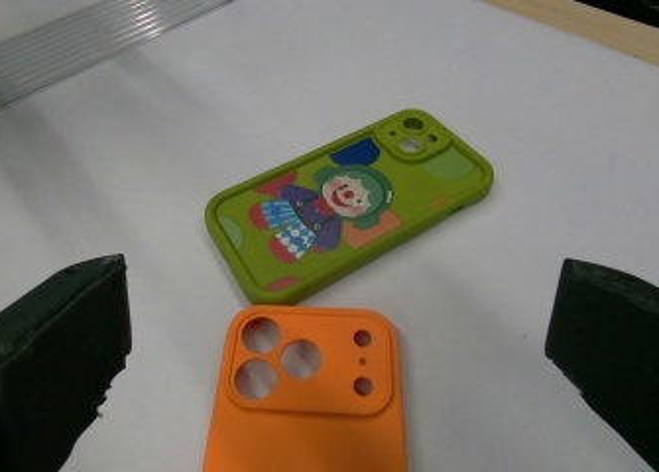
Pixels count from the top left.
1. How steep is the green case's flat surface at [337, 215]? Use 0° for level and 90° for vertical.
1°
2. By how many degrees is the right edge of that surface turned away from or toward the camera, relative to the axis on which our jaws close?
4° toward the camera
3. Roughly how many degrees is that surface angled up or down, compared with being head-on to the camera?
38° up
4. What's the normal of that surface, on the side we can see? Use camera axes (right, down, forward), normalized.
x=0.01, y=-0.58, z=-0.82
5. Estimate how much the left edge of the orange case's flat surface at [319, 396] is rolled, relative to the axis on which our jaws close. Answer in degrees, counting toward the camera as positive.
-5
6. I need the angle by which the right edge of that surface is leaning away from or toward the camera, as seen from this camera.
2° toward the camera
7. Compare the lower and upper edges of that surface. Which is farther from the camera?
the upper edge
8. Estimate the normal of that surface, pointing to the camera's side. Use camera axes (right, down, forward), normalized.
x=-0.02, y=-0.56, z=-0.83
